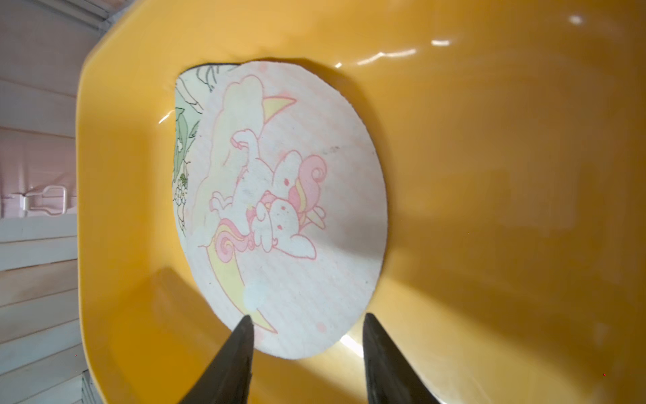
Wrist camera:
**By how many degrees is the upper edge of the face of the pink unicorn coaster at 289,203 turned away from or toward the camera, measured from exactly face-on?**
6° toward the camera

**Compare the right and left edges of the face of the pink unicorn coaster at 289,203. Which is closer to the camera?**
the right edge

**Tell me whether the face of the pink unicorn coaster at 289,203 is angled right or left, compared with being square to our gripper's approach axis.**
left

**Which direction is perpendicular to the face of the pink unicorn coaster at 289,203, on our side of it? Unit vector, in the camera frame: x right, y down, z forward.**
(-0.48, 0.08, -0.87)

